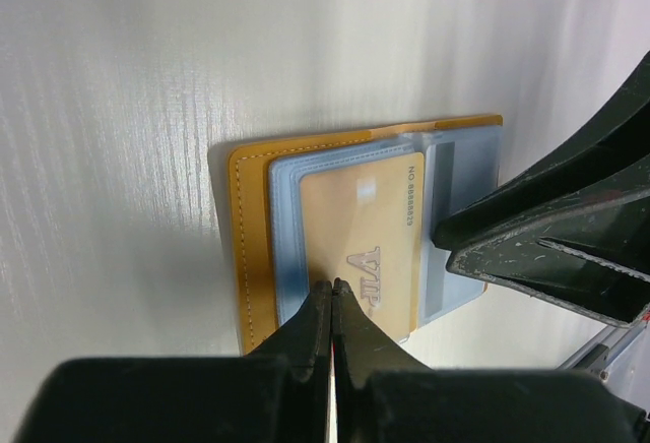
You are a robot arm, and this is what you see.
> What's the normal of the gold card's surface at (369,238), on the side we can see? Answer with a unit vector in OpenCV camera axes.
x=0.58, y=0.24, z=-0.78
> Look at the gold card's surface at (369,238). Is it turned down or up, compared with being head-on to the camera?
Down.
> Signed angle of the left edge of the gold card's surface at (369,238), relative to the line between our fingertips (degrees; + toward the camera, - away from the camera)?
37
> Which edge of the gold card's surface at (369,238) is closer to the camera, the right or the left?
The left edge.
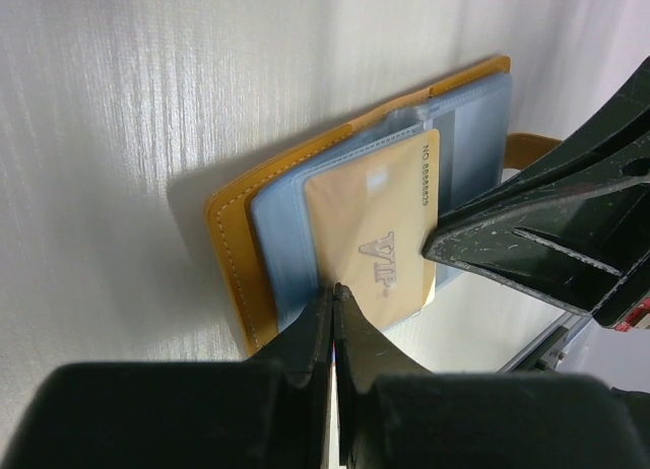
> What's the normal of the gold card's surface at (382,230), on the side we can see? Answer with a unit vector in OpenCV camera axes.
x=0.57, y=0.36, z=-0.74
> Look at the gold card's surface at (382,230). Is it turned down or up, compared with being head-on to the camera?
Down.
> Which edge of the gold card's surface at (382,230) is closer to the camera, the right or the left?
The left edge.
